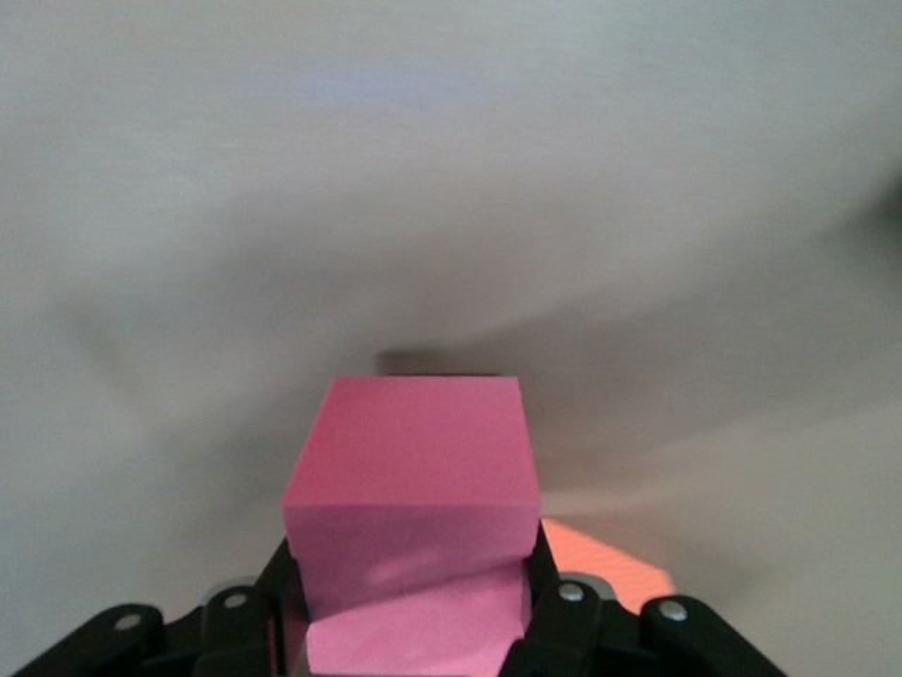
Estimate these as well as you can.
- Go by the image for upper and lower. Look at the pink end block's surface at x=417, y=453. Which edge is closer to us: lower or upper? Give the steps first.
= Normal (right, down, forward): [0.01, -0.90, -0.45]
Result: Lower.
